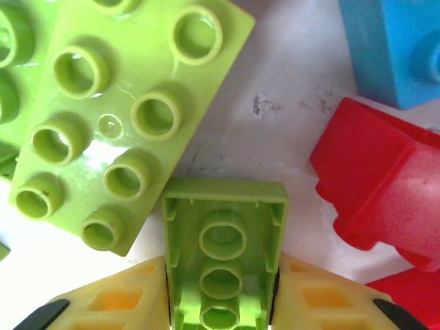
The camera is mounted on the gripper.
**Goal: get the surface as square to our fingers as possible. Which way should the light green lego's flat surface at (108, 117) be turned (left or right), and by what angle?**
turn it right by 4°

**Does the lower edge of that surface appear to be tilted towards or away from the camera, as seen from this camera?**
away from the camera

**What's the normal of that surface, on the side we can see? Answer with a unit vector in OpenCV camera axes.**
x=-0.06, y=0.41, z=-0.91

